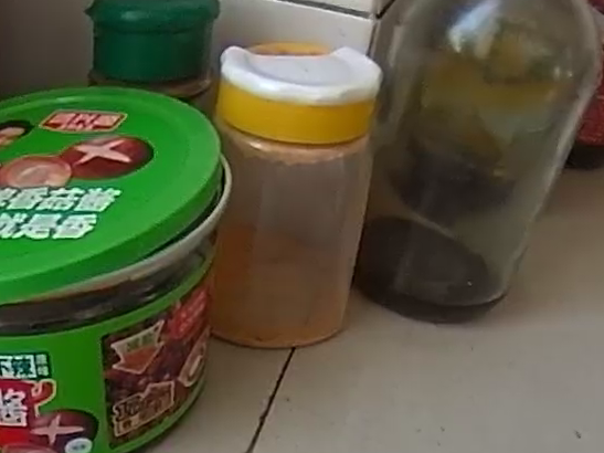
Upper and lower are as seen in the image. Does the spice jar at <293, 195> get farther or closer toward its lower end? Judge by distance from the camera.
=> farther
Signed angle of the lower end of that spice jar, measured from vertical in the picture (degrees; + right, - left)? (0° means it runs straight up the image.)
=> -3
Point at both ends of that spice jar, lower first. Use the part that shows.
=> <284, 347> and <302, 44>
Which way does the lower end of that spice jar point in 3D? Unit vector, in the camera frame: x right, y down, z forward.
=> [-0.05, 0.88, 0.46]
